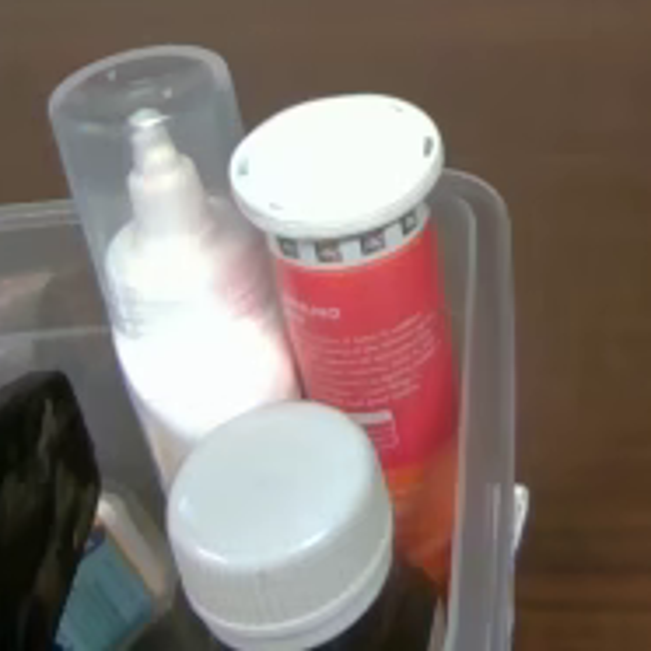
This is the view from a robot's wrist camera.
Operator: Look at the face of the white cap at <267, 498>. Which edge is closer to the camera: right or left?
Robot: The right edge
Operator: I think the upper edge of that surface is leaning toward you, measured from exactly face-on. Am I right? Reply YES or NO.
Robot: NO
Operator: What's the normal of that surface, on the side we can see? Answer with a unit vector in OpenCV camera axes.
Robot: [-0.19, -0.72, -0.67]
